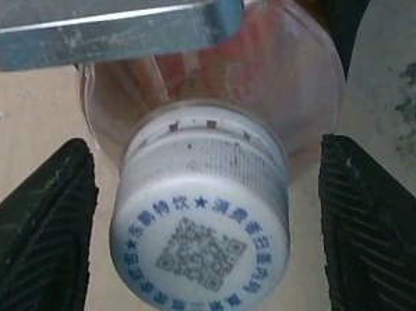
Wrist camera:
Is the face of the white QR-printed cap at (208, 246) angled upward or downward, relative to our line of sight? Down.
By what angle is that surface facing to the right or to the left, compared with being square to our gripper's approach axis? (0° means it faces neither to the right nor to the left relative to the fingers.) 1° left.
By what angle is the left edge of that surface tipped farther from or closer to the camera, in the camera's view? 2° farther.
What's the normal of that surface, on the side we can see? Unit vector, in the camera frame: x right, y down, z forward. [-0.02, 0.62, -0.79]
